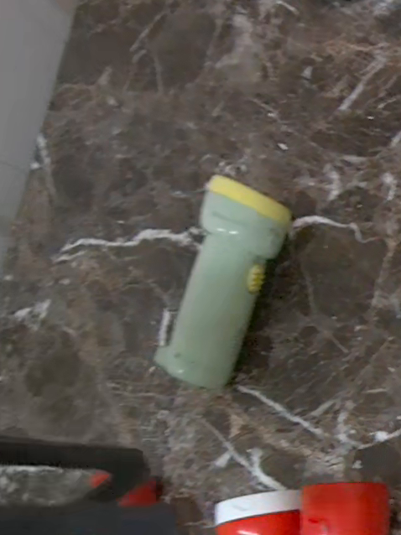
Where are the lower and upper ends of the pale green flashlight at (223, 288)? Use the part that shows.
(194, 385) and (252, 188)

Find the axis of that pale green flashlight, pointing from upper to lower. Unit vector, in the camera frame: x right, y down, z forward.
x=-0.32, y=0.94, z=0.09

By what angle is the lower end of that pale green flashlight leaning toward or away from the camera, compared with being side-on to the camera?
6° away

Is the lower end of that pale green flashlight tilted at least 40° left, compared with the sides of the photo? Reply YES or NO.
NO

